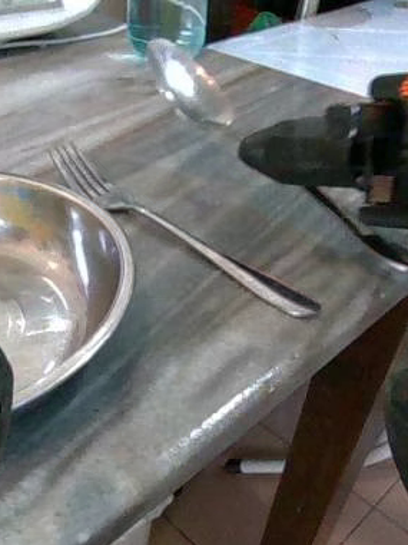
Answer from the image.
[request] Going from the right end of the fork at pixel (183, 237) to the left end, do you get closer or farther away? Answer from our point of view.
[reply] farther away
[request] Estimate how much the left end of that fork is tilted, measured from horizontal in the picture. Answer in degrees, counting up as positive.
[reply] 31
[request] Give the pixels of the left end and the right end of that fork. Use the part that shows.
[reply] (46, 156) and (315, 316)
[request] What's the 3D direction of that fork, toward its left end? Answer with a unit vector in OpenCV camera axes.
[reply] [-0.72, -0.45, 0.53]
